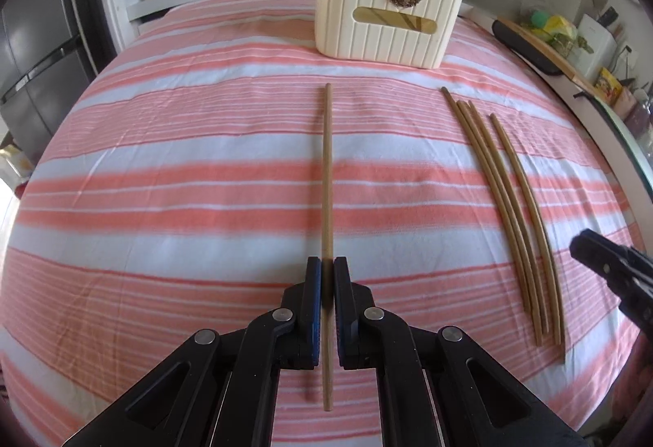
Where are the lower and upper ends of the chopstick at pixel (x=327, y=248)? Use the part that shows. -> (x=326, y=410) and (x=327, y=83)
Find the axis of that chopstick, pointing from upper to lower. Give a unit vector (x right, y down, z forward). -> [0.00, 0.89, -0.46]
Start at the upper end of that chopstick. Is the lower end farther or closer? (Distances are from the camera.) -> Closer.
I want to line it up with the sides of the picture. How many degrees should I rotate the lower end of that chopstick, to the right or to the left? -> 0 deg.
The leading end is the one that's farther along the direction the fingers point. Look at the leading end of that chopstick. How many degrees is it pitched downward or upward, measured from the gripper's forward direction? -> 42 deg up.
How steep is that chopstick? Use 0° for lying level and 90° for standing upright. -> 1 deg.
